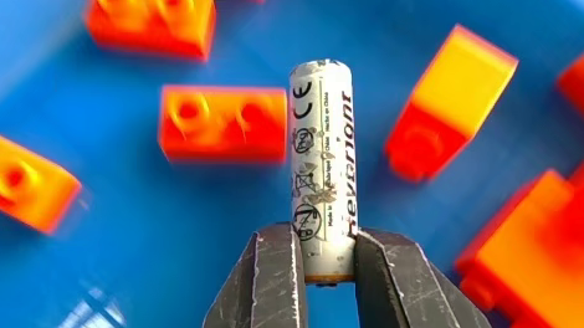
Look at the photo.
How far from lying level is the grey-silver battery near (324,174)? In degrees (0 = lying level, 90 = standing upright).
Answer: 2°
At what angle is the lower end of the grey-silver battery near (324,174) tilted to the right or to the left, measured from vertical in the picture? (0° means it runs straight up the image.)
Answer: 2° right
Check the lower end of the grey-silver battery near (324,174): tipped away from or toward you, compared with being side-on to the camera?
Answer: toward
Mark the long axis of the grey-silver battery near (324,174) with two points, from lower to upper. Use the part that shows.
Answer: (328,284) and (319,60)
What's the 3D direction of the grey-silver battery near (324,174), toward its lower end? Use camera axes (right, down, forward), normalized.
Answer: (0.03, 0.95, -0.31)
